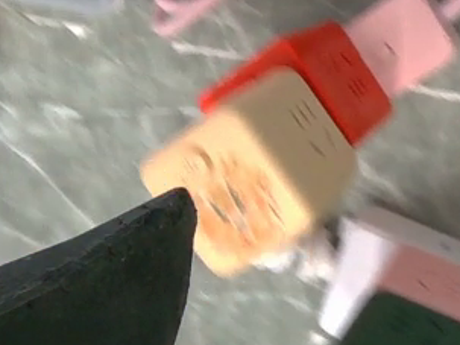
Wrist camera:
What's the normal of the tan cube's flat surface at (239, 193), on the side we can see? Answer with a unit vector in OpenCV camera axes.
(-0.42, 0.33, -0.84)

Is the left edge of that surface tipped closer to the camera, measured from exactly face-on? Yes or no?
No

